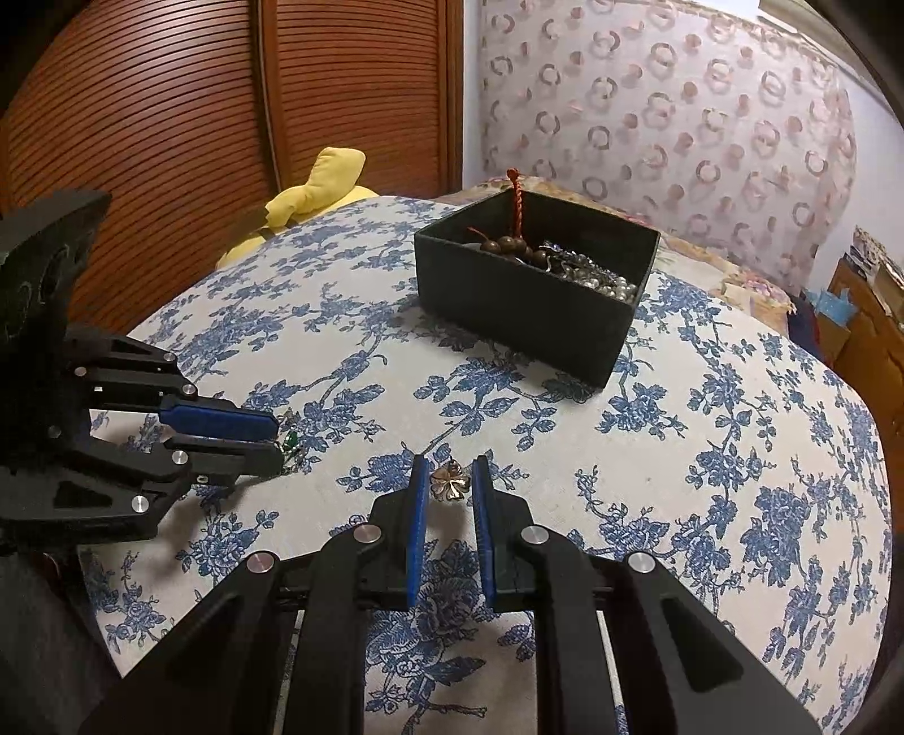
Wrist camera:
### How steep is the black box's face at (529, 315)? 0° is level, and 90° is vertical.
89 degrees

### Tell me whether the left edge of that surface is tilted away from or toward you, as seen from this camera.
away

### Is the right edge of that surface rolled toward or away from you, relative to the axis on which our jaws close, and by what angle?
toward by 35 degrees

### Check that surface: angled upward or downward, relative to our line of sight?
down

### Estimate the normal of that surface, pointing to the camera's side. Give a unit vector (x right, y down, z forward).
x=-0.57, y=0.60, z=-0.56

